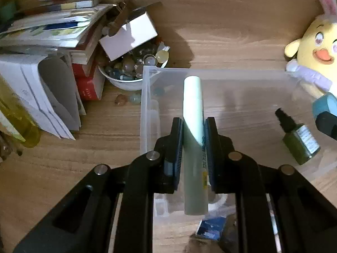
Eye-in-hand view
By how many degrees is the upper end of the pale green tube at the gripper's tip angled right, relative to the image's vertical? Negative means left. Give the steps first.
Ends: upper column 192, row 76; lower column 196, row 215
Result: -2
